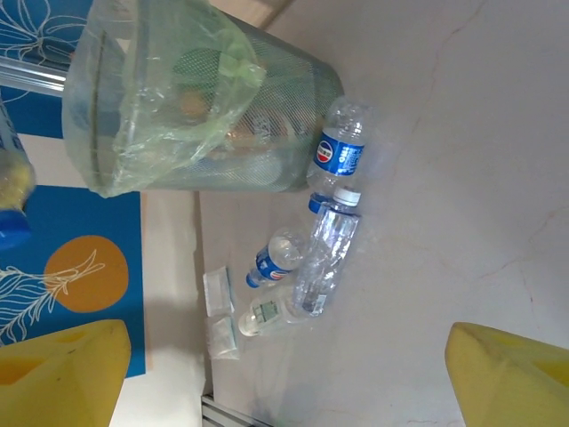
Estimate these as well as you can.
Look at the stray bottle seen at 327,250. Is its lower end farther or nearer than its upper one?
Farther
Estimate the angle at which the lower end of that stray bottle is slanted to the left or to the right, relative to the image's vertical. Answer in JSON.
{"direction": "left", "degrees": 21}
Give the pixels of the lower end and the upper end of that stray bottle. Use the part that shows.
303,313 and 350,189
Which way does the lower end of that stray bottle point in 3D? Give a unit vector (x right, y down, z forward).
[-0.31, 0.92, 0.25]
